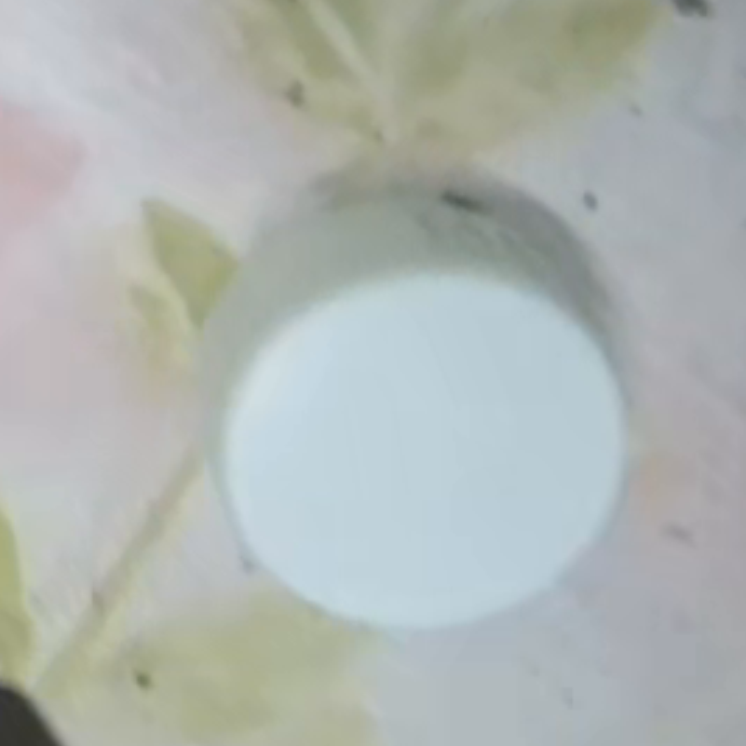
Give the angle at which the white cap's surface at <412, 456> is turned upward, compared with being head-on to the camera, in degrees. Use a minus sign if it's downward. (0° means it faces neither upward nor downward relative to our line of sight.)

-35

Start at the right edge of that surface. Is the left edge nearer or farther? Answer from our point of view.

nearer

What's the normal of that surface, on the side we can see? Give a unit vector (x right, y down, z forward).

[0.29, 0.52, -0.80]

